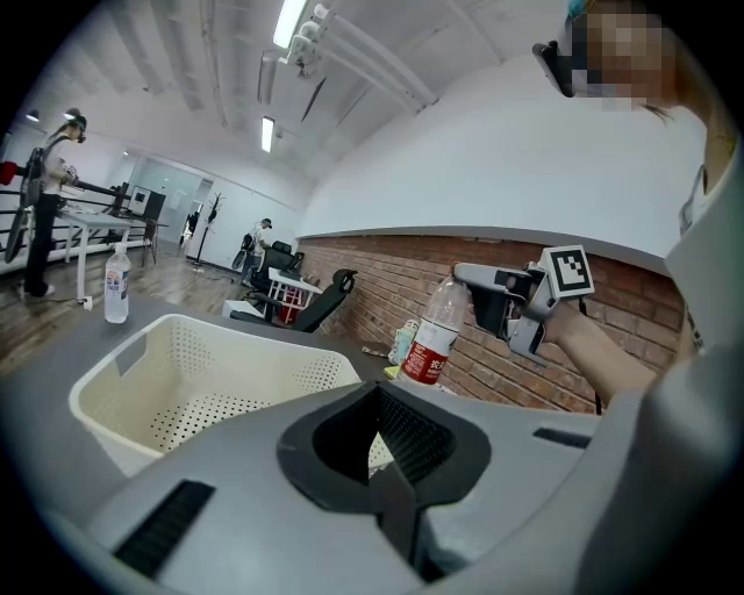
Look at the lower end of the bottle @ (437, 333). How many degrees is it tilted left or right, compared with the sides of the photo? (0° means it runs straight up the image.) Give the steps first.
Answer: Ends: lower (415, 386); upper (457, 278)
Result: left by 21°
